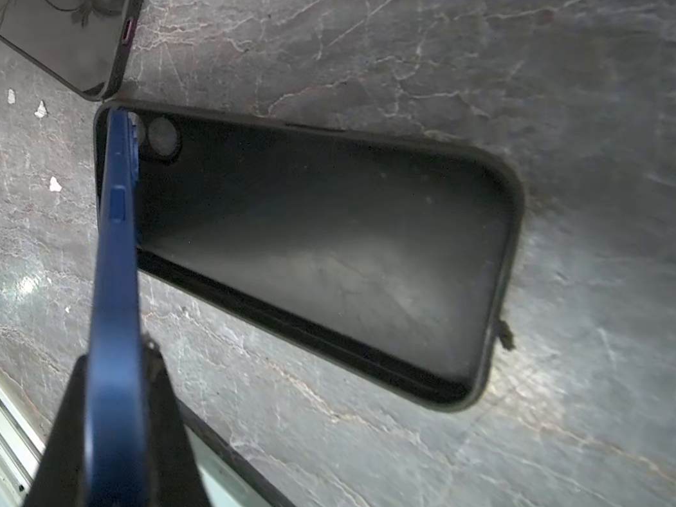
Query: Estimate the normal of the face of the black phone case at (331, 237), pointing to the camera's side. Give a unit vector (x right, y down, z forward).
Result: x=-0.32, y=0.34, z=-0.89
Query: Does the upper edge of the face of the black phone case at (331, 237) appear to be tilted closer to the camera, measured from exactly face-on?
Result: Yep.
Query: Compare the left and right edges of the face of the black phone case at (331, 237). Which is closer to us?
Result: Right.
